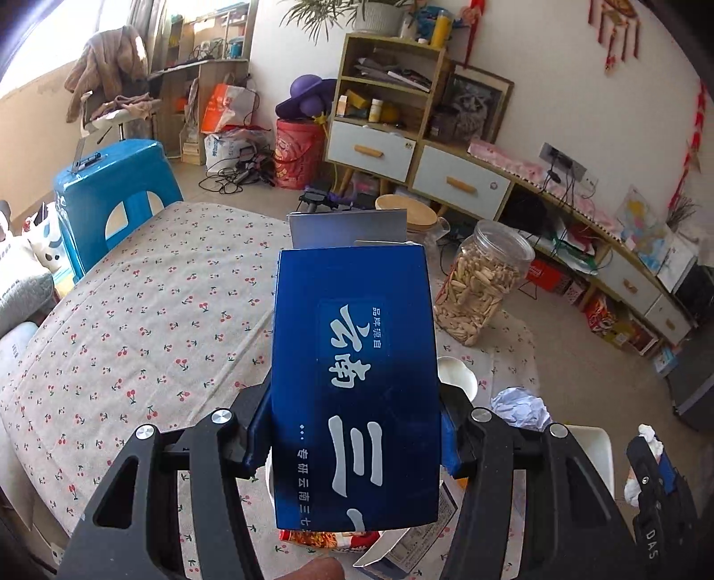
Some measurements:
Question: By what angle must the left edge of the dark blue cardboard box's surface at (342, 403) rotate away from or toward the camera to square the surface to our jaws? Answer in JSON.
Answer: {"turn": "toward", "degrees": 3}

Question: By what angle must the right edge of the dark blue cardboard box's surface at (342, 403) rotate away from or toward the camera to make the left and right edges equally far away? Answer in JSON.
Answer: {"turn": "away", "degrees": 4}

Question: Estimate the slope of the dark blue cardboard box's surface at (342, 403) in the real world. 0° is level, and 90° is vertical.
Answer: 27°

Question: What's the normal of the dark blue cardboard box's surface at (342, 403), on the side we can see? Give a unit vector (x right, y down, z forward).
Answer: x=-0.02, y=-0.37, z=-0.93

